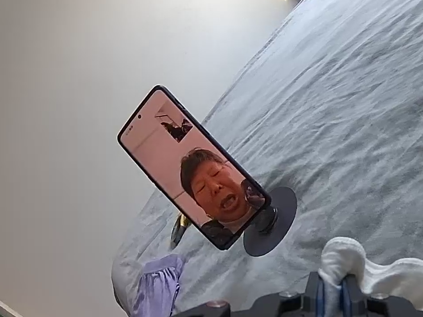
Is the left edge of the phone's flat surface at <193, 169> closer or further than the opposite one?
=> further
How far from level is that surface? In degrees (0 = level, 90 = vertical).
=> 67 degrees
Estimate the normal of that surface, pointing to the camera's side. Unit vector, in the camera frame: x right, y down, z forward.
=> (-0.31, 0.10, -0.95)
